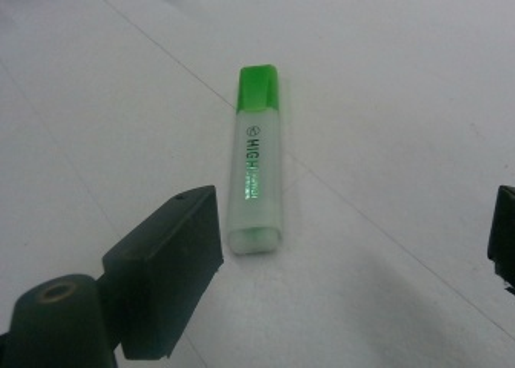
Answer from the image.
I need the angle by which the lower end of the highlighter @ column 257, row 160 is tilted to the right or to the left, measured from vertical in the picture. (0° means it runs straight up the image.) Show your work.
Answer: Ends: lower column 253, row 253; upper column 261, row 64
Result: left by 2°
